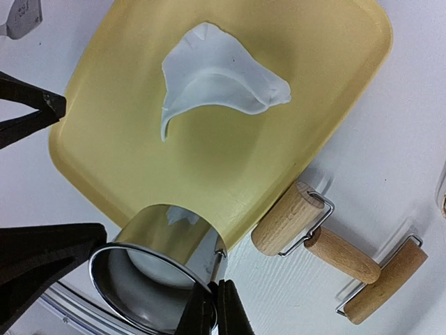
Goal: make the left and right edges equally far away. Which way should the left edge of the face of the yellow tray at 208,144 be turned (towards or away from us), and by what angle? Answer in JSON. {"turn": "towards", "degrees": 12}
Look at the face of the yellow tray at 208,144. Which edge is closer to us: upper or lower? upper
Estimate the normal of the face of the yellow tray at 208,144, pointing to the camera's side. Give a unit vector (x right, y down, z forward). [-0.15, 0.23, -0.96]
